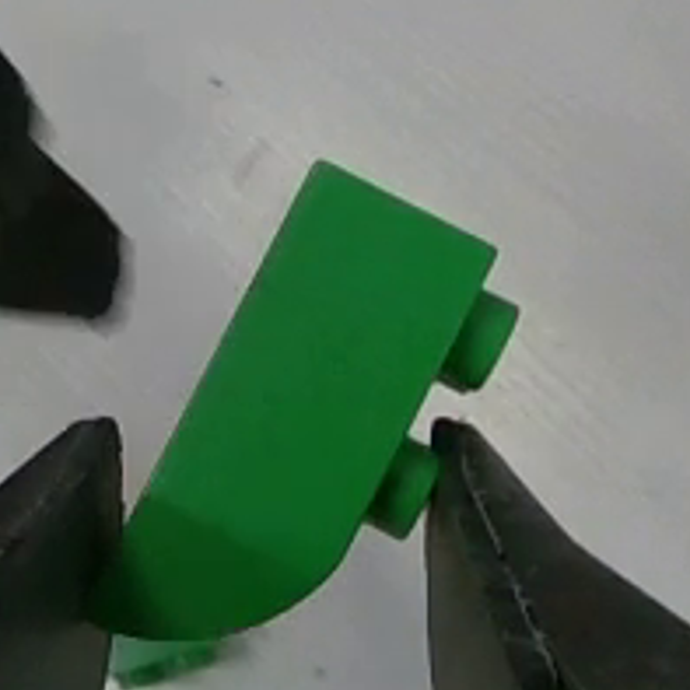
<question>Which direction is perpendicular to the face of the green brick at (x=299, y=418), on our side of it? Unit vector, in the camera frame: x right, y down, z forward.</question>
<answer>[-0.03, -0.07, -1.00]</answer>
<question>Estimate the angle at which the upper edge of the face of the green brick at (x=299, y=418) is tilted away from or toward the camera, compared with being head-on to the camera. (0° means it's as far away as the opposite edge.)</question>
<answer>Away by 1 deg.</answer>
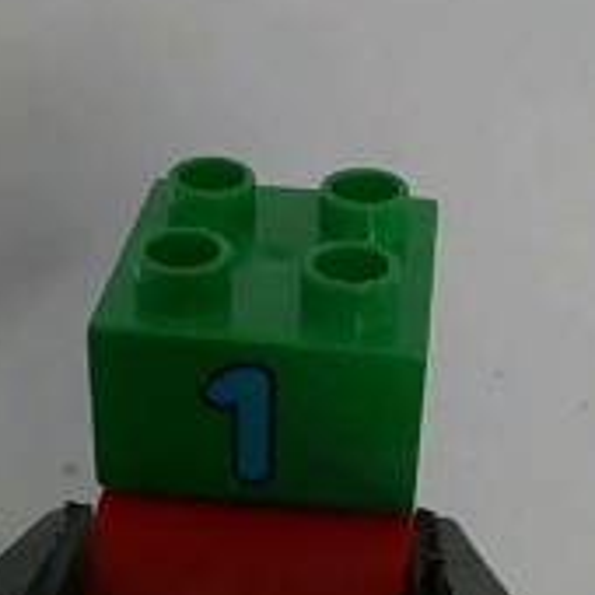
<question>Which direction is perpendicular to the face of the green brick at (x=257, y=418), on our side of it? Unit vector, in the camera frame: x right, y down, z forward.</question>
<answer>[-0.13, 0.50, -0.86]</answer>
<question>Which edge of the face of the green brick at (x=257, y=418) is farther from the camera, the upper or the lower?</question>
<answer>Lower.</answer>
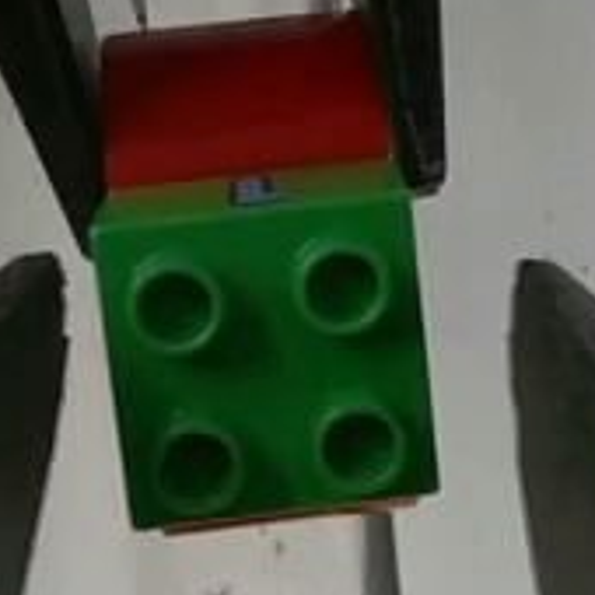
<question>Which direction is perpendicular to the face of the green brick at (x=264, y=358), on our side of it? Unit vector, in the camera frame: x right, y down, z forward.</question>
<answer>[-0.02, 0.26, -0.97]</answer>
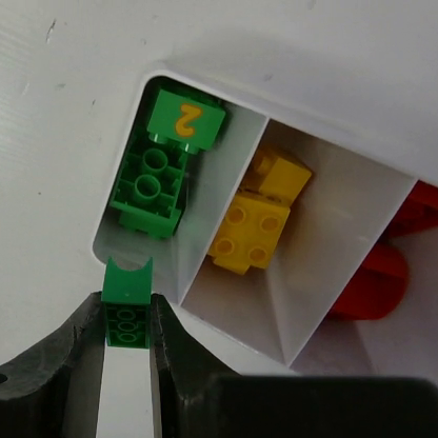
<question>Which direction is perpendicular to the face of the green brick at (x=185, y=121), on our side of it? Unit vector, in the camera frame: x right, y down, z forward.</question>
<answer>[0.26, 0.45, -0.86]</answer>
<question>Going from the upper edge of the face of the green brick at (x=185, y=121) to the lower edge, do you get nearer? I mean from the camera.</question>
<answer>No.</answer>
